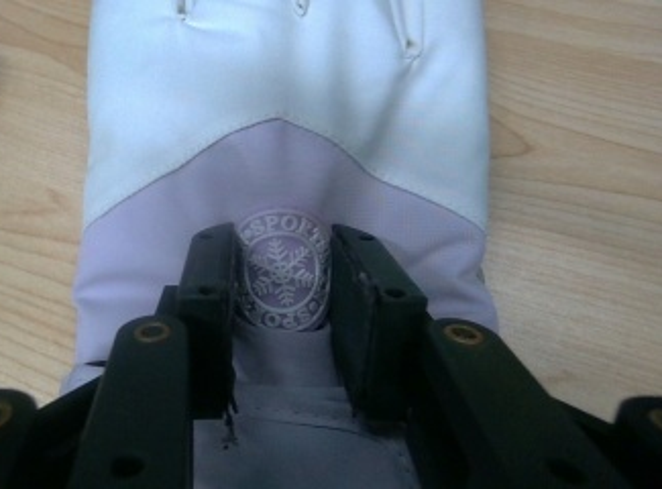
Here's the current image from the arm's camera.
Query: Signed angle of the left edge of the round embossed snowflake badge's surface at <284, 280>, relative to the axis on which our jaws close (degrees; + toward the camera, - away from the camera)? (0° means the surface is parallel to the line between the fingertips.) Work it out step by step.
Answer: Normal (right, down, forward): [0.22, -0.21, -0.95]
Line between the fingertips: [0.98, 0.01, 0.21]
Result: 1
